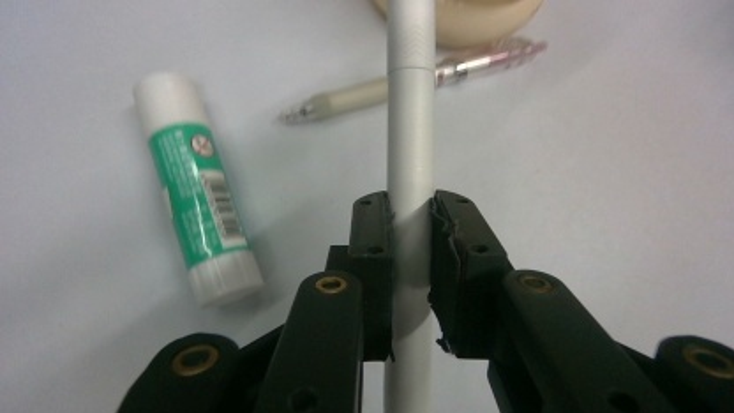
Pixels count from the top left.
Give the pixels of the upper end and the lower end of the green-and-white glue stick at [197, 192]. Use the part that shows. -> [162, 73] and [229, 301]
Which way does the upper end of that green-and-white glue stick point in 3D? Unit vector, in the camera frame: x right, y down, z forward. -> [-0.36, -0.90, 0.23]
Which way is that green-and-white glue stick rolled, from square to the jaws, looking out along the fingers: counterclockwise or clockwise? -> CCW
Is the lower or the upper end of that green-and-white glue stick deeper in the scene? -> upper
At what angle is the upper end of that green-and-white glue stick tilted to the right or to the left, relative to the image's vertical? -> 17° left
